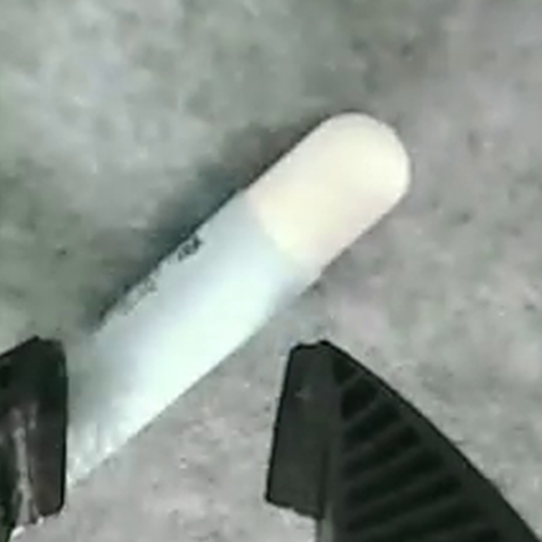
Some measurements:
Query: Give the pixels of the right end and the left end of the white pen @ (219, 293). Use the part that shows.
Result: (399, 137) and (38, 450)
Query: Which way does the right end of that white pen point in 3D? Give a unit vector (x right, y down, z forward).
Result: [0.73, -0.63, -0.24]
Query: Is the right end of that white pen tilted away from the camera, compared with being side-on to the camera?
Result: No
